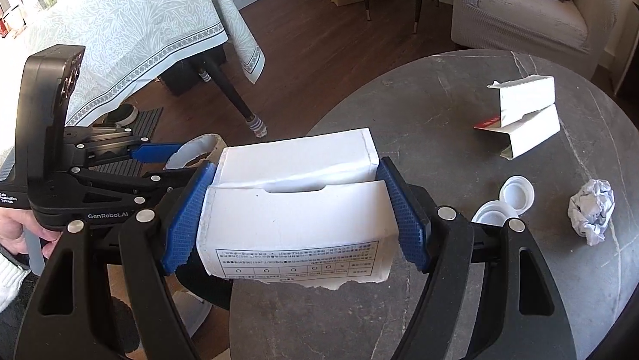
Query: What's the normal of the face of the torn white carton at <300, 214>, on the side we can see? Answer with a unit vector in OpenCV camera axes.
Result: (-0.01, -0.57, -0.82)
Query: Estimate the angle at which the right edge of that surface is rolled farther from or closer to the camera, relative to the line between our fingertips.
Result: Closer to the camera by 5°
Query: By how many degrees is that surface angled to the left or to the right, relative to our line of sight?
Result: To the left by 4°
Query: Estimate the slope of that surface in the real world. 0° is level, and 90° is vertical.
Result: 9°
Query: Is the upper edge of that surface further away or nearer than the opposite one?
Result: Further away
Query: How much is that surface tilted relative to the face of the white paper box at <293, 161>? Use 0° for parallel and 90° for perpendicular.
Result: 5°
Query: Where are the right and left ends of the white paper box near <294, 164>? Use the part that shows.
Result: <377, 152> and <211, 172>
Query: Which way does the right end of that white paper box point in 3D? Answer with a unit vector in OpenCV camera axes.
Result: (0.99, -0.13, 0.03)
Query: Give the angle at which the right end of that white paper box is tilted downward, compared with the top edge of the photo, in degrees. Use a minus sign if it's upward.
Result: -7
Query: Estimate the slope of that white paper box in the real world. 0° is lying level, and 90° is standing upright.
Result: 6°
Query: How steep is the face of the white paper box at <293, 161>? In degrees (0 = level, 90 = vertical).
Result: 10°
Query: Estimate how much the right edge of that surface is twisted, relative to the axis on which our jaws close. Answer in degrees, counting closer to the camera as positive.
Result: 8
